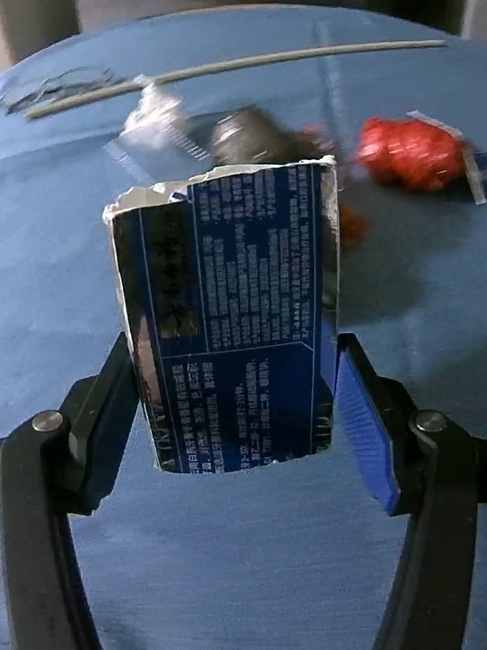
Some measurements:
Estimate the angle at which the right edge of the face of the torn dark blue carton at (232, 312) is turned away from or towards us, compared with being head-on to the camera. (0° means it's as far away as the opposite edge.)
6 deg away from us
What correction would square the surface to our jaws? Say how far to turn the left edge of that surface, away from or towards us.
Turn it 5 deg away from us
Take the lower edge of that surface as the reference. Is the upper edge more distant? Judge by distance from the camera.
No
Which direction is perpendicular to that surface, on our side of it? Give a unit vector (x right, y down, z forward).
[0.12, 0.38, -0.92]
